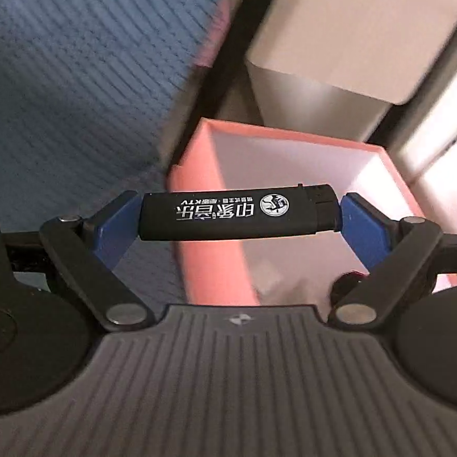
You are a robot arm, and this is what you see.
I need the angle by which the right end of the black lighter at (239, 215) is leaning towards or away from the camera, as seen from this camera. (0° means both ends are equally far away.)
2° away
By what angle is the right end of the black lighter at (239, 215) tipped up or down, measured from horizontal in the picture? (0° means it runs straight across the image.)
4° up
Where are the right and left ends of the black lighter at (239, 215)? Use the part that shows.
(340, 206) and (138, 219)
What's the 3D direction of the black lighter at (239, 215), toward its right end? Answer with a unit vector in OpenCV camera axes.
(1.00, -0.06, 0.00)
